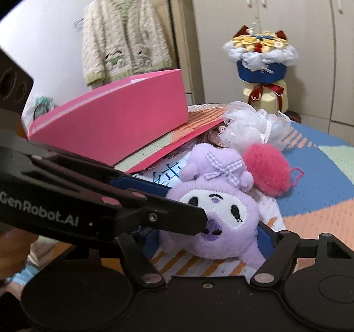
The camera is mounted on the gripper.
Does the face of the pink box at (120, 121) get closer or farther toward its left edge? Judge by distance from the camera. Closer
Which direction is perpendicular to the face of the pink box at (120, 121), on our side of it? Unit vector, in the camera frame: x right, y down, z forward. [0.68, 0.29, -0.67]
